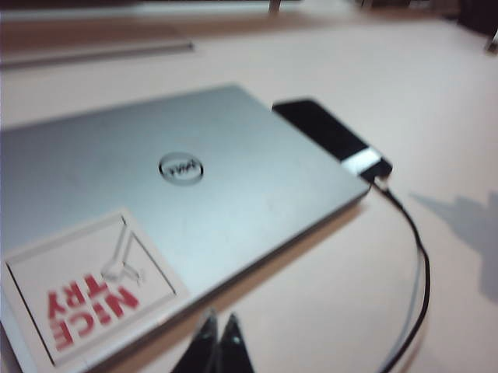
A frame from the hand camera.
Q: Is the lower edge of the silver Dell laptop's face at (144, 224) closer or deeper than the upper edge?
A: closer
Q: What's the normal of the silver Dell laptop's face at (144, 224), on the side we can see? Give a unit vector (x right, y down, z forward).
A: (0.22, -0.72, -0.66)
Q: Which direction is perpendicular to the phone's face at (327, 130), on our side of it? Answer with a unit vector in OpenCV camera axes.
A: (0.21, -0.72, -0.66)
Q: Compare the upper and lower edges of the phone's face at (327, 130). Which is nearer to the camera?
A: lower
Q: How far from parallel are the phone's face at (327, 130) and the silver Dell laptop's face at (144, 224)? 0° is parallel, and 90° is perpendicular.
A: 0 deg
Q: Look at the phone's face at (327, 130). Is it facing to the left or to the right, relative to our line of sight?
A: right
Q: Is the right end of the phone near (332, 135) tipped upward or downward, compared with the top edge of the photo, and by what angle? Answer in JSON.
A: {"direction": "down", "degrees": 38}
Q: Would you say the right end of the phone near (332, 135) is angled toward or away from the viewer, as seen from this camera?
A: toward
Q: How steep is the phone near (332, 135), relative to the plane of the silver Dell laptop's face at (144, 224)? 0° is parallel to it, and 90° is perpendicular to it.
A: 1 deg
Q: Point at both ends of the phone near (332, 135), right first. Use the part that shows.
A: (386, 178) and (280, 94)
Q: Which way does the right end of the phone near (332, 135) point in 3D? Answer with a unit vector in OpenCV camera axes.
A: (0.61, 0.64, -0.48)
